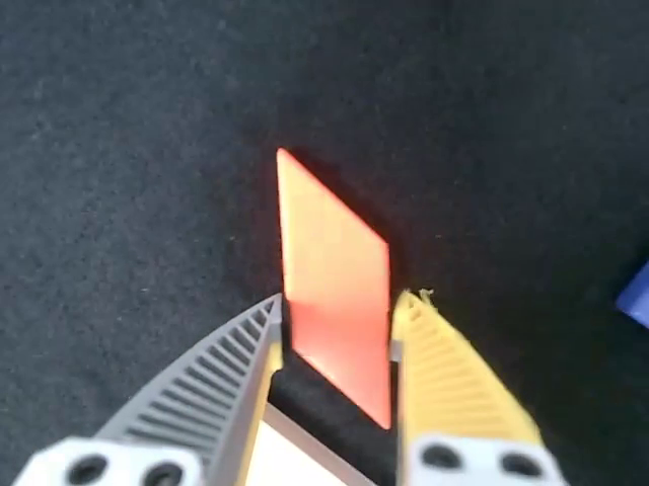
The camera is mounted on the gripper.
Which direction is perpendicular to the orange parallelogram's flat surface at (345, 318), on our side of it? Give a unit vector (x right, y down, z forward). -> x=-0.12, y=0.20, z=-0.97
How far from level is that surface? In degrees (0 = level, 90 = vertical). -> 2°
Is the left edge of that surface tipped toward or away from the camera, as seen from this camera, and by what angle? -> Away by 5°
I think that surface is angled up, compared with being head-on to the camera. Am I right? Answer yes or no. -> No
